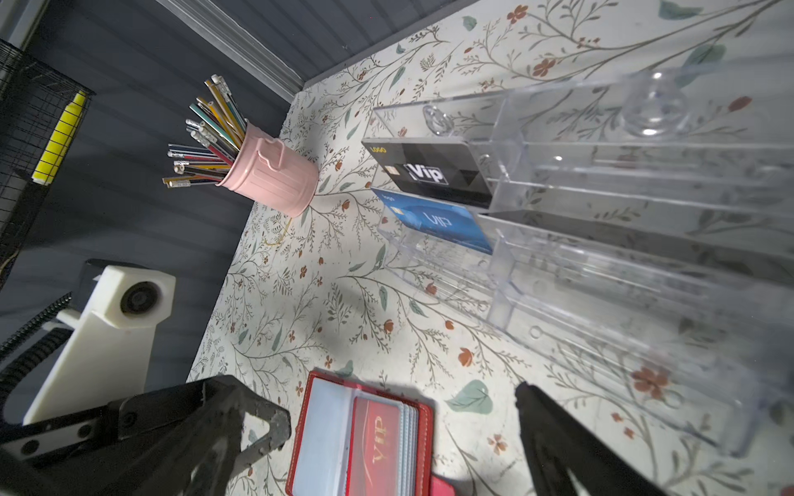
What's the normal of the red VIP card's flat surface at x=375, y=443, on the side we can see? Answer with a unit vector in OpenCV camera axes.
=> (-0.65, -0.29, -0.70)
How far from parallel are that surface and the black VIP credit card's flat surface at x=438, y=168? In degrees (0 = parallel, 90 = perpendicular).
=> 76 degrees
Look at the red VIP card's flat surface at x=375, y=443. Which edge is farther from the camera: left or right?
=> Left
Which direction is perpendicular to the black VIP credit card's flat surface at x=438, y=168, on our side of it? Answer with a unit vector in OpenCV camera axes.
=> (-0.55, 0.81, -0.18)
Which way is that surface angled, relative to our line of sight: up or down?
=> Down
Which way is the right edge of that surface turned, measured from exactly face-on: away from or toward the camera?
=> Toward
